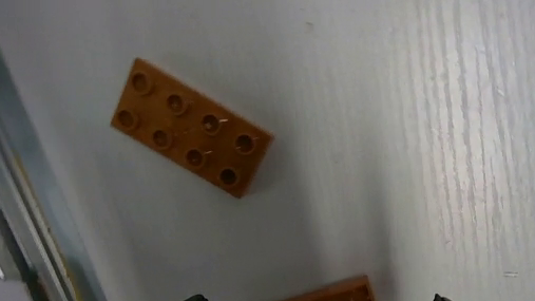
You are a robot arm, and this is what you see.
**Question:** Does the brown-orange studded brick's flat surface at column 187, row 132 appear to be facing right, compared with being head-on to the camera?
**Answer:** nope

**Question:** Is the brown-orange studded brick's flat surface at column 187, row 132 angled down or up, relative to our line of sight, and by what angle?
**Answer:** 4° down

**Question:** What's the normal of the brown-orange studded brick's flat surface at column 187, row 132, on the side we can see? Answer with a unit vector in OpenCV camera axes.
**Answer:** [-0.16, 0.09, -0.98]

